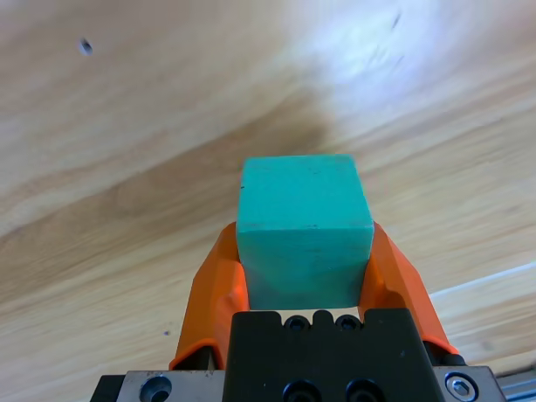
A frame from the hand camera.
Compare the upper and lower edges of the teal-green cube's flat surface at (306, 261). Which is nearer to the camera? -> upper
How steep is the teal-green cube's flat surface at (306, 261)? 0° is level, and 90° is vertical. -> 3°
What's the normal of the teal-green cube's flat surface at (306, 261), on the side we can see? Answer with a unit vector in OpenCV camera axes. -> [-0.03, 0.56, -0.83]
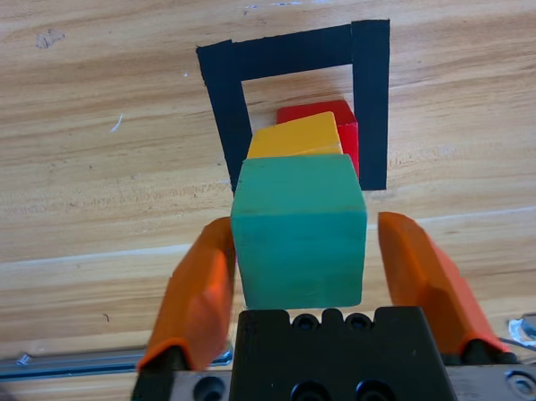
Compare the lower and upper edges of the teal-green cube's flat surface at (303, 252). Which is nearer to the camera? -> upper
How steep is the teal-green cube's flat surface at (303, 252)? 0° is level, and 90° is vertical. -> 4°
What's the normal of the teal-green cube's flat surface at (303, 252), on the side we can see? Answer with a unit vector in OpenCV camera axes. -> [-0.04, 0.47, -0.88]
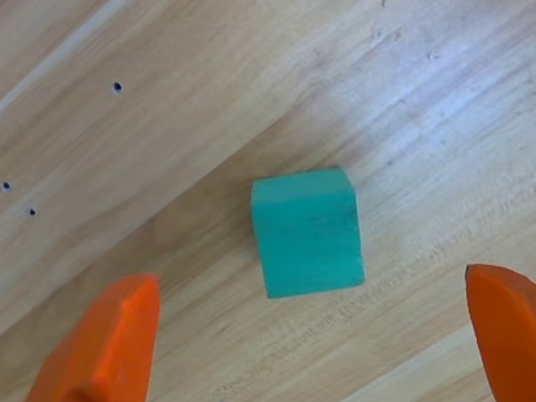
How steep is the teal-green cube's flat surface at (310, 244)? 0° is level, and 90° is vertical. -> 1°
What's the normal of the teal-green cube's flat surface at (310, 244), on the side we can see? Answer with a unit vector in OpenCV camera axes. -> [0.00, 0.26, -0.97]
